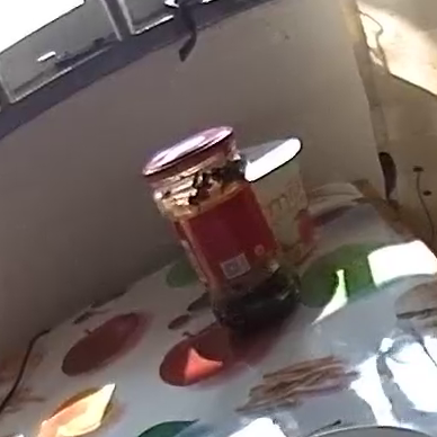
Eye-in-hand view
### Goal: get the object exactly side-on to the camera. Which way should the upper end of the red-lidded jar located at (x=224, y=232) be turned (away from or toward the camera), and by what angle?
turn it 17 deg away from the camera

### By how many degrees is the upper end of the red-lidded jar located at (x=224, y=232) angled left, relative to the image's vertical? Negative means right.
26

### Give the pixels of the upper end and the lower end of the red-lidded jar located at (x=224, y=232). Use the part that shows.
(x=180, y=139) and (x=270, y=324)

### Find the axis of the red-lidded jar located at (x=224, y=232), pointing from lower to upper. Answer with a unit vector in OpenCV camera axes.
(-0.43, -0.86, -0.26)

